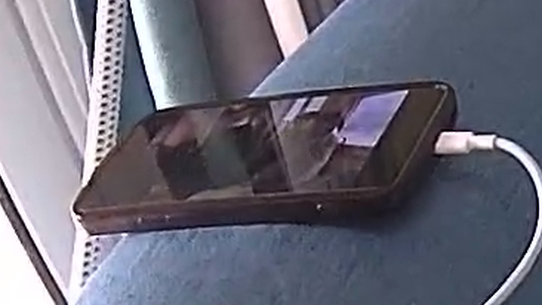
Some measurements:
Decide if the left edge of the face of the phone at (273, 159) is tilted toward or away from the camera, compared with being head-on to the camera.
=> Away.
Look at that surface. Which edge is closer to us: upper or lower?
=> Lower.
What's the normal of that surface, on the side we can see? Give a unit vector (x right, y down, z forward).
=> (-0.32, -0.81, -0.49)
